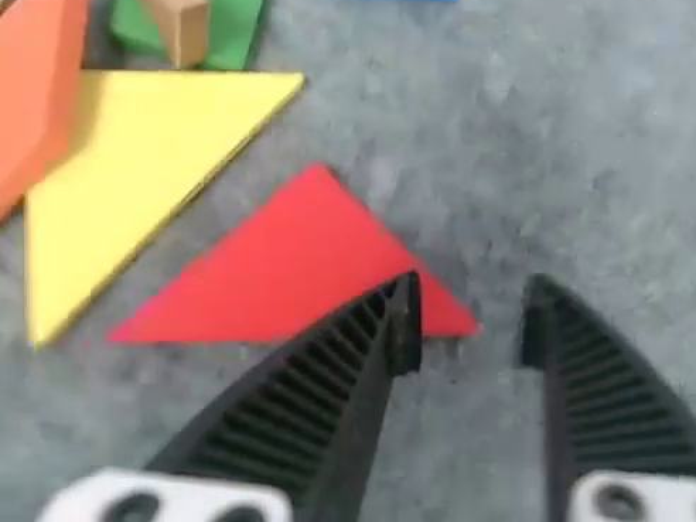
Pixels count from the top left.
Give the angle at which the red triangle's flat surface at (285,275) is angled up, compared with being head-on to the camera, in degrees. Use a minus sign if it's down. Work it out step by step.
Normal (right, down, forward): x=0.21, y=-0.14, z=-0.97
Result: 7
